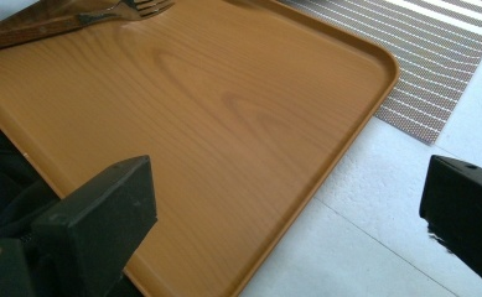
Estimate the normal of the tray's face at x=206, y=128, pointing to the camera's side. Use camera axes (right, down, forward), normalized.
(-0.12, -0.49, -0.86)
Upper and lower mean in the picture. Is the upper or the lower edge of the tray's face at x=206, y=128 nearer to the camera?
lower
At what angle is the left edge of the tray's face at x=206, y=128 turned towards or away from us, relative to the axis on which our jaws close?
4° away
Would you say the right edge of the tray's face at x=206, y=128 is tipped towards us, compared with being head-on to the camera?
yes
